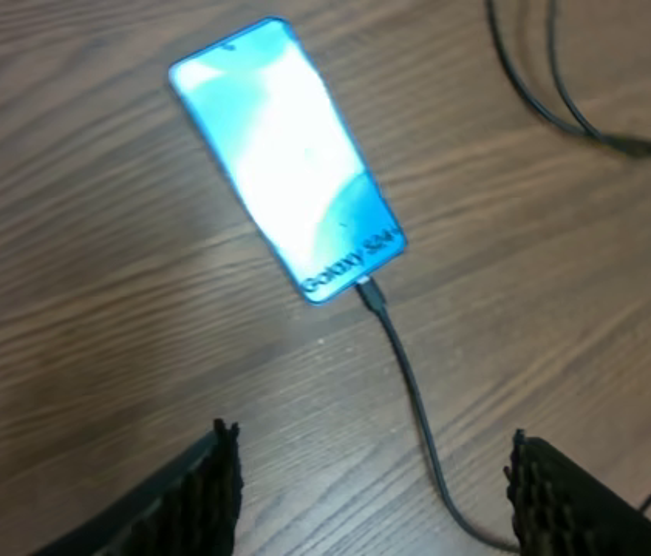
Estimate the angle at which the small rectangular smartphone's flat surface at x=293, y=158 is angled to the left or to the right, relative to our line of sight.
8° to the right
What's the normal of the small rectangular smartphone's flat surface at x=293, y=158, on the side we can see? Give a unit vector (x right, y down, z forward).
x=0.20, y=0.10, z=-0.98
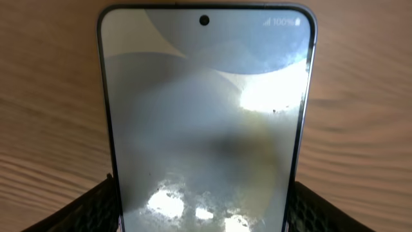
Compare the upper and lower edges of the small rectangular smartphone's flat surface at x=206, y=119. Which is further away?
the lower edge
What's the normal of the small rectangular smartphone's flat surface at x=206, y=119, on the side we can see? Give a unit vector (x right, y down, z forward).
x=-0.04, y=0.31, z=-0.95
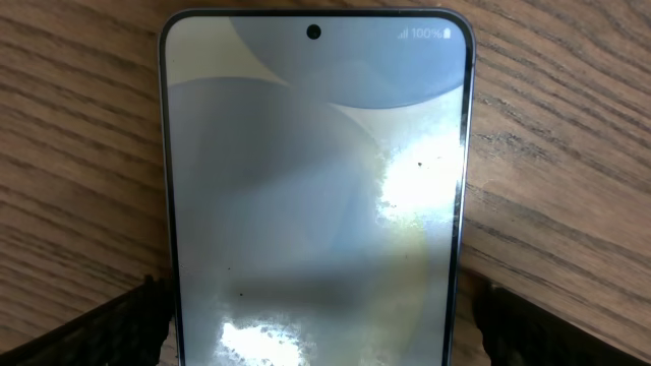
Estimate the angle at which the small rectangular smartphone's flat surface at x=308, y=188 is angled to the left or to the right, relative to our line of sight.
4° to the left
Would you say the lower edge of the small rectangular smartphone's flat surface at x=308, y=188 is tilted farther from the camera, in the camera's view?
yes
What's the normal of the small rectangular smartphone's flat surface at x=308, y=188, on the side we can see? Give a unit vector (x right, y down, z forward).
x=-0.01, y=0.17, z=-0.99
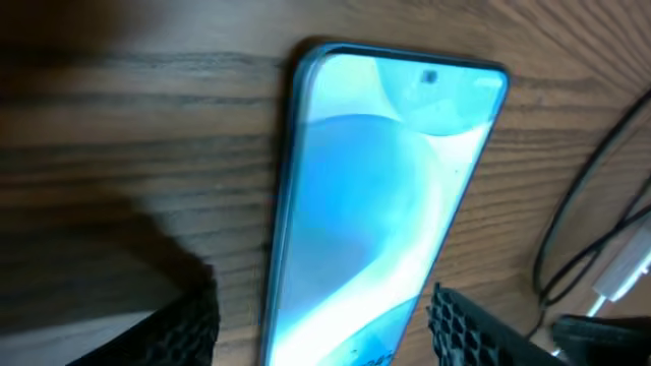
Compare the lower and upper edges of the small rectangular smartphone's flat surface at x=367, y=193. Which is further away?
the lower edge
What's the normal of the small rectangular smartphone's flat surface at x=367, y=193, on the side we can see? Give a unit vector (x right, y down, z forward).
x=0.47, y=0.49, z=-0.73
